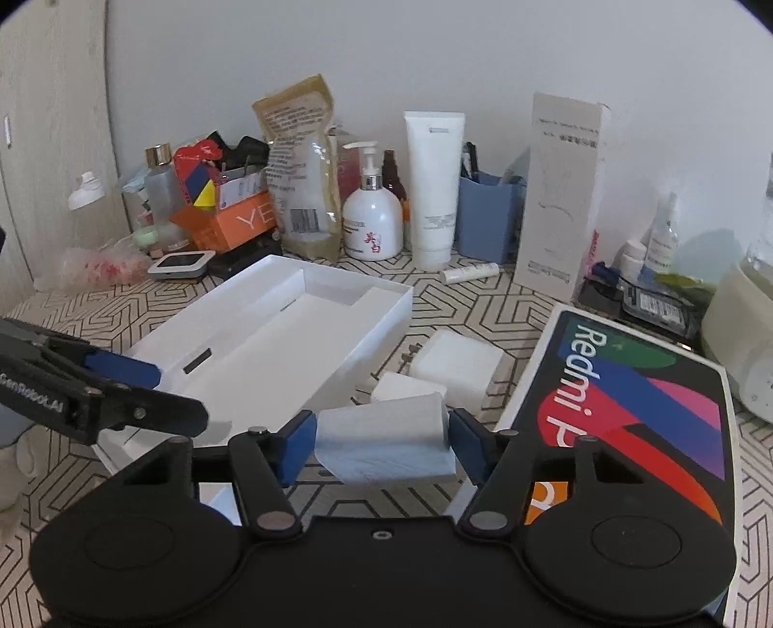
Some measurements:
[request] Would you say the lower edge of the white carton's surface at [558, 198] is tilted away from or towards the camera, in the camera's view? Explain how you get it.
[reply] Normal (right, down, forward): x=-0.65, y=0.44, z=-0.62
Result: away from the camera
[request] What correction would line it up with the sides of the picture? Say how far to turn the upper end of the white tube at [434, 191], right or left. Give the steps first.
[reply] Ends: upper [436, 111]; lower [431, 270]
Result: turn it left by 2 degrees
